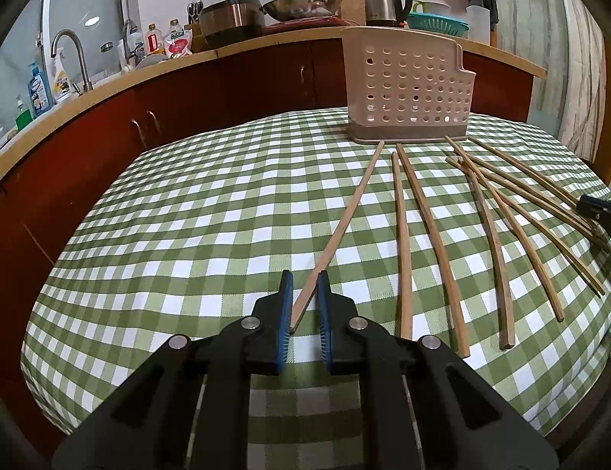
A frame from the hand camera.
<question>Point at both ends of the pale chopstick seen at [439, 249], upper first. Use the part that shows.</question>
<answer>[396, 145] and [464, 357]</answer>
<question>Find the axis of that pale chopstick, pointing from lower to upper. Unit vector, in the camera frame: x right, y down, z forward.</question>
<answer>[0.12, -0.71, 0.69]</answer>
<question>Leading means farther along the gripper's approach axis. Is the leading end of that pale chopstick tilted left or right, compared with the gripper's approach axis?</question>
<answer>Right.</answer>
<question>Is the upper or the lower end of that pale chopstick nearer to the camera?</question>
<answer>The lower end.</answer>
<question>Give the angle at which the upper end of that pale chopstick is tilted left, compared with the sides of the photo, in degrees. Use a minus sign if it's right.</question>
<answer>18</answer>
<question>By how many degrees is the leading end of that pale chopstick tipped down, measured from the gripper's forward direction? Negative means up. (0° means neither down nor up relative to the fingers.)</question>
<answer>-27</answer>
